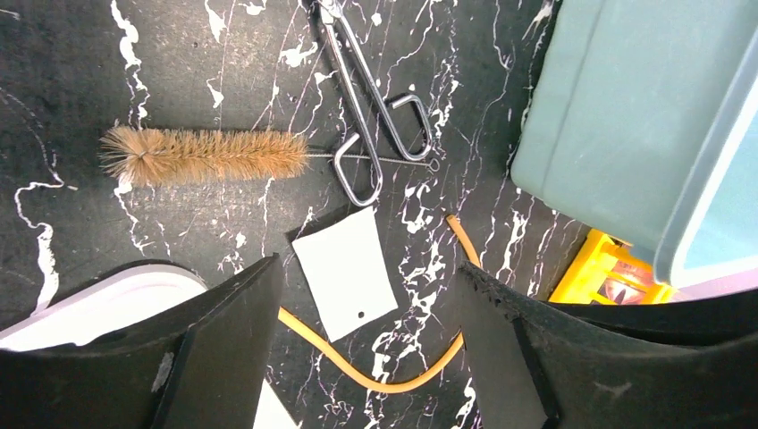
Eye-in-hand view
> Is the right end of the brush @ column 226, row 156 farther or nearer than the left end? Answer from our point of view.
Farther.
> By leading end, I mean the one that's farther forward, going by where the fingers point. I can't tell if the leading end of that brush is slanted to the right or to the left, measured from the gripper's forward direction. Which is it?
Right.
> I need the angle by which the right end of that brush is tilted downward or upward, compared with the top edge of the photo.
Up by 2 deg.
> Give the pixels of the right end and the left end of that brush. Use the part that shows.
column 331, row 153 and column 101, row 160
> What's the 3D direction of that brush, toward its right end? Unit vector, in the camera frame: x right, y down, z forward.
x=0.79, y=-0.12, z=0.61
